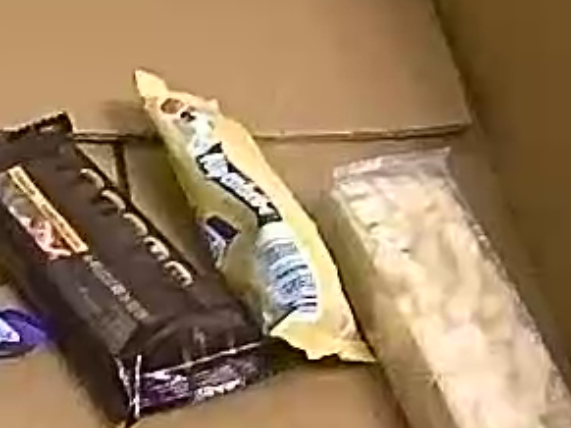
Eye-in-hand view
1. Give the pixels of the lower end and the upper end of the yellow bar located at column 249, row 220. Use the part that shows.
column 347, row 377 and column 149, row 65
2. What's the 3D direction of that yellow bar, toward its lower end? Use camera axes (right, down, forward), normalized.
(0.49, 0.73, -0.49)
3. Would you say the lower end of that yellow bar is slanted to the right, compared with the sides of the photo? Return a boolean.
true
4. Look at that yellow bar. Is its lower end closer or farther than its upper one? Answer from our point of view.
closer
